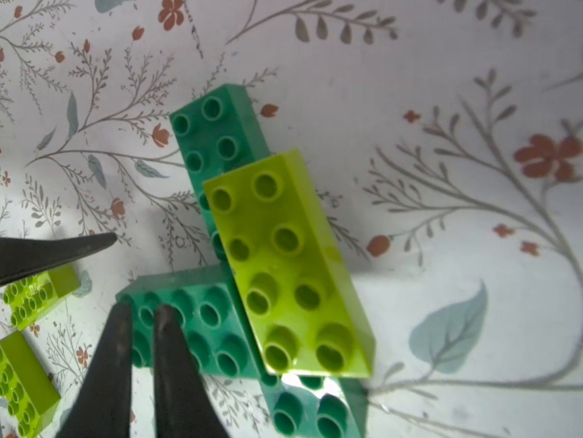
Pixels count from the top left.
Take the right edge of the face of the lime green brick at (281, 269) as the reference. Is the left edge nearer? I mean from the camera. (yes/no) no
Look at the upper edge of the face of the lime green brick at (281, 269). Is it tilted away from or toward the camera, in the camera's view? toward
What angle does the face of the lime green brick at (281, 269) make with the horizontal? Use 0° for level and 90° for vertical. 3°
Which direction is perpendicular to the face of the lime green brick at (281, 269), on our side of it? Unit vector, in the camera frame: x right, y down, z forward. x=-0.21, y=0.23, z=-0.95
